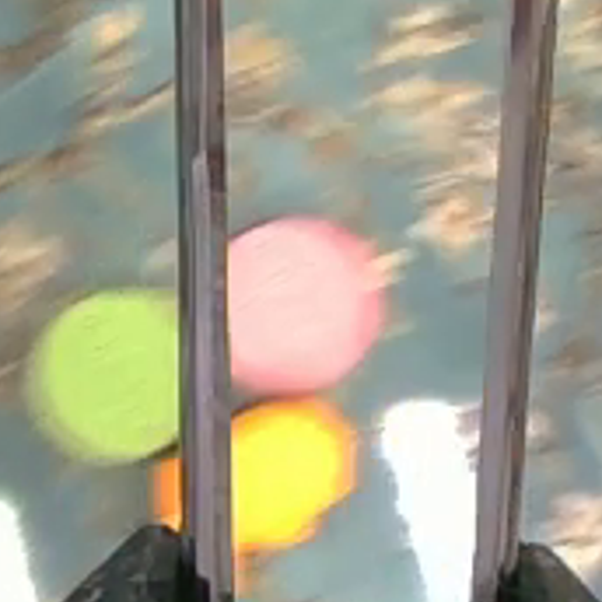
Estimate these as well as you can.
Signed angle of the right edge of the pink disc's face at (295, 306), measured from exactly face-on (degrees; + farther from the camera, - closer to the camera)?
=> 4
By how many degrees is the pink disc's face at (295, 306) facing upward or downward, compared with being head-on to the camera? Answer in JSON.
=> {"direction": "up", "degrees": 6}
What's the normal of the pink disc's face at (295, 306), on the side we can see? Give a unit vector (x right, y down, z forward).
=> x=0.08, y=-0.11, z=-0.99
